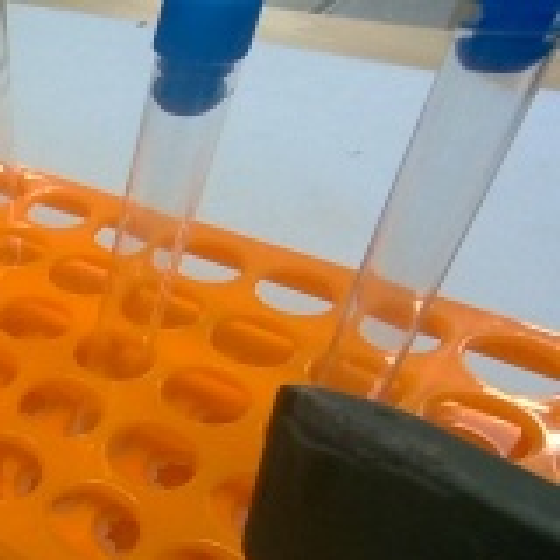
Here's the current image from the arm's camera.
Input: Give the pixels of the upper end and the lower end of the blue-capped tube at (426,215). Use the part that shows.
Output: (520,1) and (352,392)
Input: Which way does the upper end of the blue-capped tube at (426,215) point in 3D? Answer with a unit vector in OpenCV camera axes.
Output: x=0.20, y=-0.87, z=-0.45
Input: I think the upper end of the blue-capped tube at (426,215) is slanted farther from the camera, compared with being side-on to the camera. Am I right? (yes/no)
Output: No.
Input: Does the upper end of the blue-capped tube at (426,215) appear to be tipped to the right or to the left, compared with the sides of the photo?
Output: Right.
